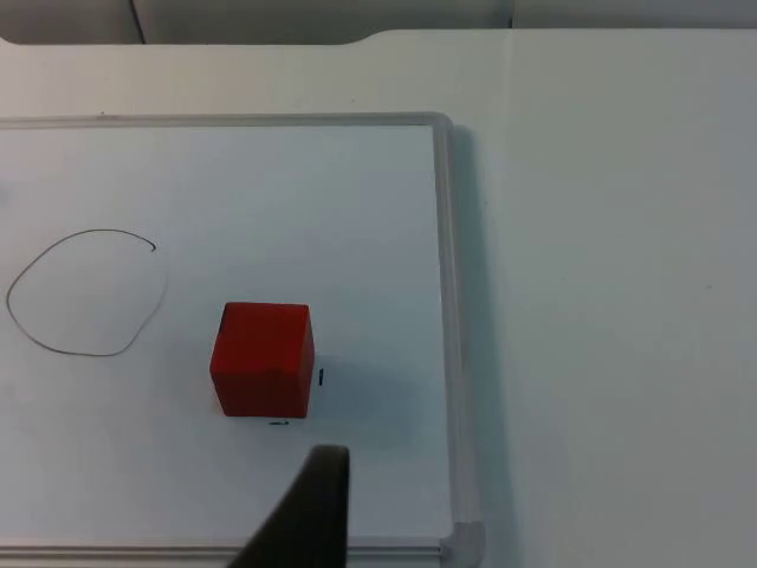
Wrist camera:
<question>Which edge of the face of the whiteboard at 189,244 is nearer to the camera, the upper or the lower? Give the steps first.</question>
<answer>Normal (right, down, forward): x=-0.02, y=-0.67, z=-0.74
Result: lower</answer>
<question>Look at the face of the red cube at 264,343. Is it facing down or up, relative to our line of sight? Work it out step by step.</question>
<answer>Normal (right, down, forward): x=-0.02, y=-0.65, z=-0.76
Result: up</answer>
